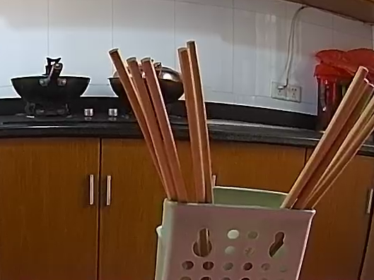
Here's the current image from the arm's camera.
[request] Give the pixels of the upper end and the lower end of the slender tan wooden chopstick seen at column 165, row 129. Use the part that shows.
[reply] column 145, row 58 and column 183, row 202
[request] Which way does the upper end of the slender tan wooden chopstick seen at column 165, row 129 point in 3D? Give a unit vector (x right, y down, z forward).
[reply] x=-0.18, y=-0.87, z=-0.46
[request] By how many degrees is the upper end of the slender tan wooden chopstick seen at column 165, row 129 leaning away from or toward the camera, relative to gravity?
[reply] Toward by 24°.
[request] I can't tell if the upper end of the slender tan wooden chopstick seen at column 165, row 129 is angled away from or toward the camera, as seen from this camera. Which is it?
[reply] Toward.
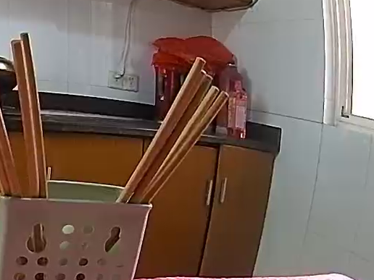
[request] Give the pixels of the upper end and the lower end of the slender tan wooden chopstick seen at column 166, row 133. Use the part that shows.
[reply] column 206, row 61 and column 122, row 204
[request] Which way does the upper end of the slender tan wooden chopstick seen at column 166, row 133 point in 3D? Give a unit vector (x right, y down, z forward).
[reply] x=0.55, y=-0.82, z=-0.15
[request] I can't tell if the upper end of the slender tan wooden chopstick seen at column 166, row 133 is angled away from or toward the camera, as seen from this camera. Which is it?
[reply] Toward.
